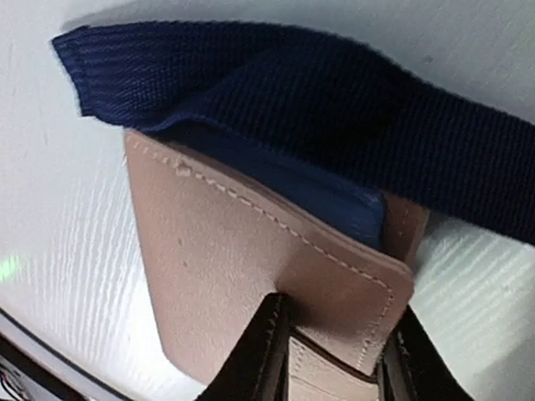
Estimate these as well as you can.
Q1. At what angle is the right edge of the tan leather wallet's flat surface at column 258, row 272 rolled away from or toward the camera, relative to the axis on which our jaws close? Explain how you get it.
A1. Normal (right, down, forward): (-0.55, 0.49, -0.67)
Line between the fingertips: (0.99, 0.02, -0.17)
Result: toward the camera by 25°

